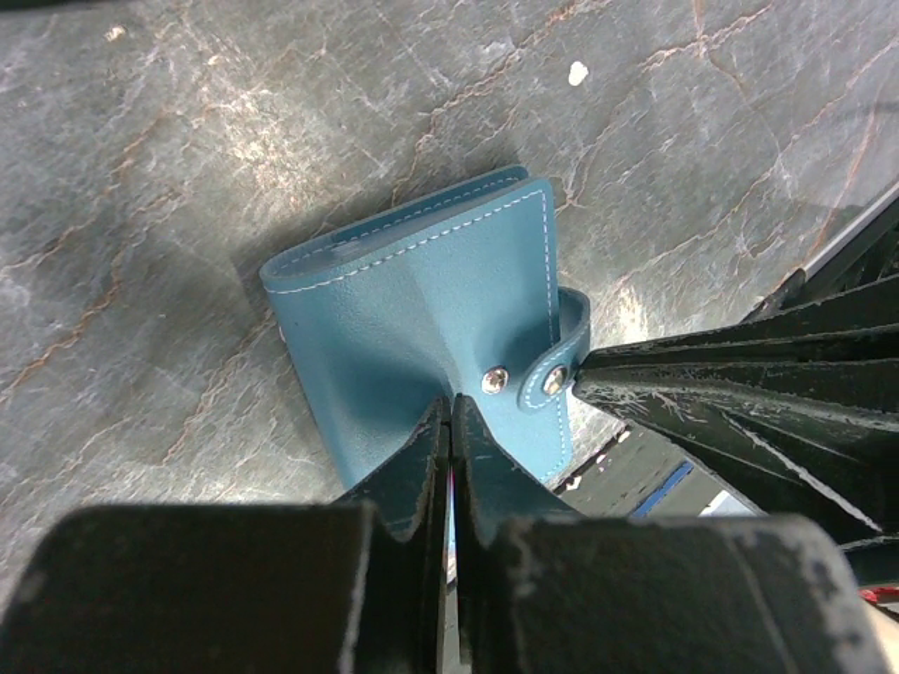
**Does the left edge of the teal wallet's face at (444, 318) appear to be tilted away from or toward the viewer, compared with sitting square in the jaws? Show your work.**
Normal (right, down, forward): [0.51, 0.39, -0.76]
Line between the fingertips: [1.00, 0.00, -0.01]
Result: Toward the viewer

